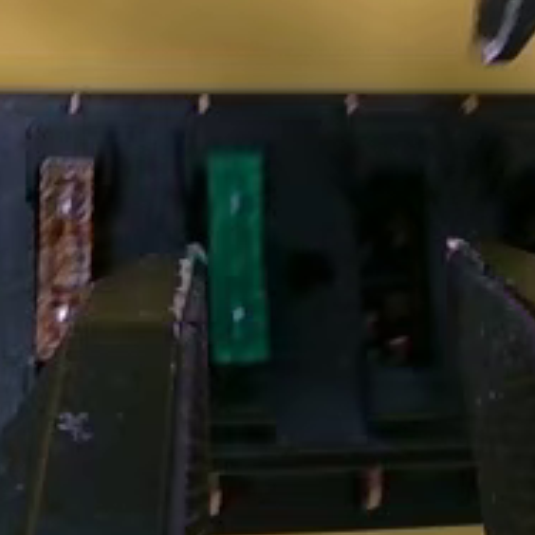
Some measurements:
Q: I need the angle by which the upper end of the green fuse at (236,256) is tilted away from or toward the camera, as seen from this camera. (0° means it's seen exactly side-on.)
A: 12° away
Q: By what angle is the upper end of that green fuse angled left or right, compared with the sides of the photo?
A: 2° left
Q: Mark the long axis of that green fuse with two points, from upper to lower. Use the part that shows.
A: (231,151) and (240,363)
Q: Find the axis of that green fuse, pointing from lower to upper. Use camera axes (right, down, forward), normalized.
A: (-0.04, -0.98, 0.19)
